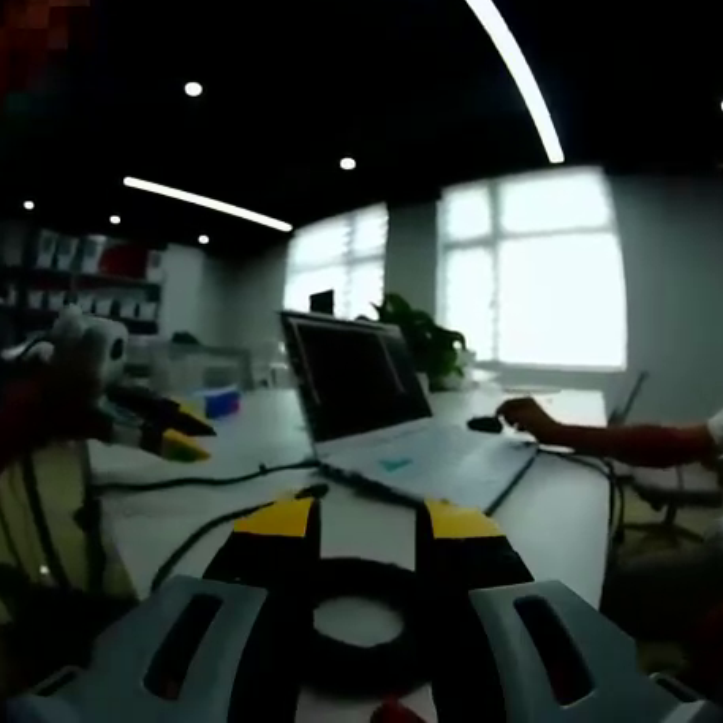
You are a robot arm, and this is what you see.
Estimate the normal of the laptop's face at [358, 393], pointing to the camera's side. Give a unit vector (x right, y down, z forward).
[0.70, -0.43, -0.57]
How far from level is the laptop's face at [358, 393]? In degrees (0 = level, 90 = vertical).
62°.
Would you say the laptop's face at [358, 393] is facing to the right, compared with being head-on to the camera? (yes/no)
Yes.
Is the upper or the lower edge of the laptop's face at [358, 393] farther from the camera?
Upper.
